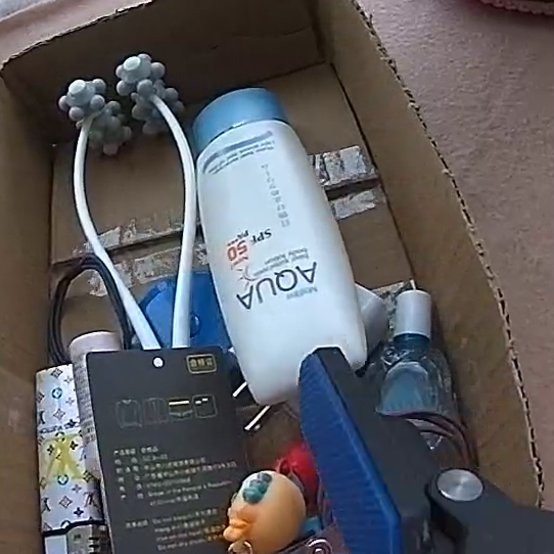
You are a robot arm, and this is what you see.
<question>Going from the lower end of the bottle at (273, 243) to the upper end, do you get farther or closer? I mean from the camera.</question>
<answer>Farther.</answer>
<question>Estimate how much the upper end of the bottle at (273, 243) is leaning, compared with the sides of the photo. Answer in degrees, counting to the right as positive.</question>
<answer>-15</answer>
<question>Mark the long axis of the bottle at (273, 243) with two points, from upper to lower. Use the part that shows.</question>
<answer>(229, 92) and (312, 395)</answer>
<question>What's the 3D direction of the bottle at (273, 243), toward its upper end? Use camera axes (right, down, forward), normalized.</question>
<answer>[-0.21, -0.77, 0.60]</answer>
